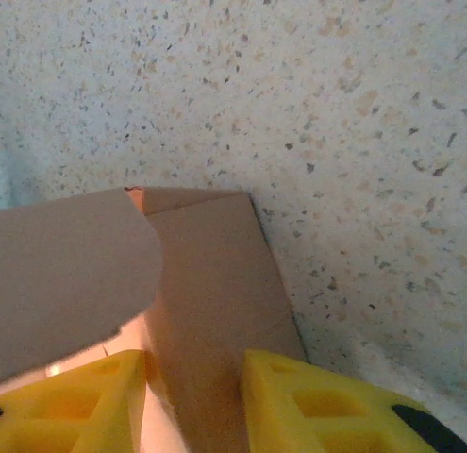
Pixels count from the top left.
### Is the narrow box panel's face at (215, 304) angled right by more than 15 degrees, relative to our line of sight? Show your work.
Normal (right, down, forward): (0.67, -0.22, -0.71)
Result: yes

